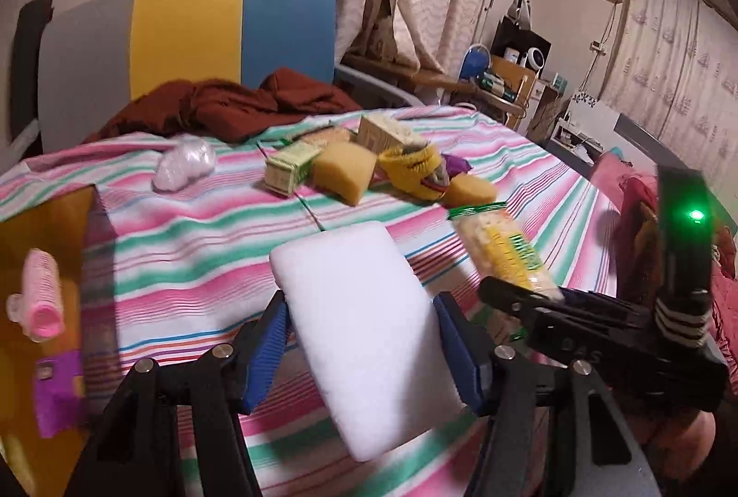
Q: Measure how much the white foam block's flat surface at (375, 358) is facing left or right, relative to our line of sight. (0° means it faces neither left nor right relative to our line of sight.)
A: right by 12 deg
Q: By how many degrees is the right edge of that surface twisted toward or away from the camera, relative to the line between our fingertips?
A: away by 9 deg
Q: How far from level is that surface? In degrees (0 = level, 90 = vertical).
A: 17 deg
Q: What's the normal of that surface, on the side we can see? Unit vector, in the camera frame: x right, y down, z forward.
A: x=0.18, y=-0.46, z=-0.87
